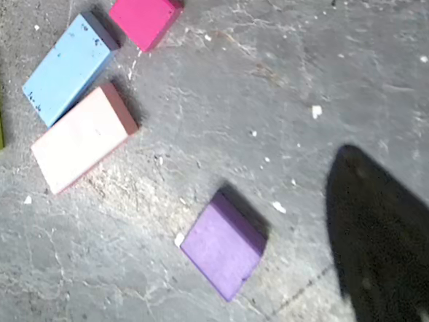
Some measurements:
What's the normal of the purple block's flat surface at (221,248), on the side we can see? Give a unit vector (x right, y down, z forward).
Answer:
x=-0.26, y=0.24, z=-0.94
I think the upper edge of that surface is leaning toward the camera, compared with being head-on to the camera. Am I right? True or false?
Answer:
True
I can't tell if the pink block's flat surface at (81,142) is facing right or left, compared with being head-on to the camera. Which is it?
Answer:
Left
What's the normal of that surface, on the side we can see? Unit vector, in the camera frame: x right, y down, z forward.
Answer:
x=-0.25, y=0.29, z=-0.93
